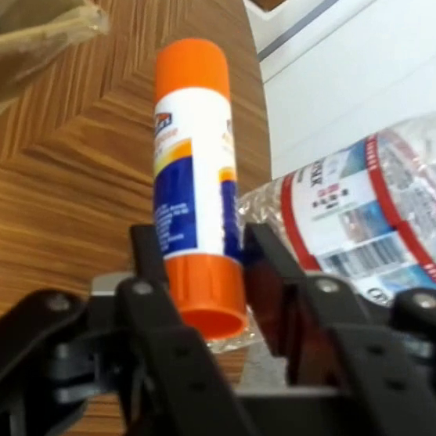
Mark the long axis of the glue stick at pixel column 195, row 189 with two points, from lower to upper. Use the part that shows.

column 200, row 339 and column 189, row 38

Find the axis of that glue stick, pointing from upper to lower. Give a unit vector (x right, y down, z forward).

(0.05, 0.86, -0.51)

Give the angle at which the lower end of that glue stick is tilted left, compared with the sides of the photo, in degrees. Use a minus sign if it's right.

-2

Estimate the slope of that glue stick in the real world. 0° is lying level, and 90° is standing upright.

3°

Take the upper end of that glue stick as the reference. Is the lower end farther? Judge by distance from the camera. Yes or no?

no

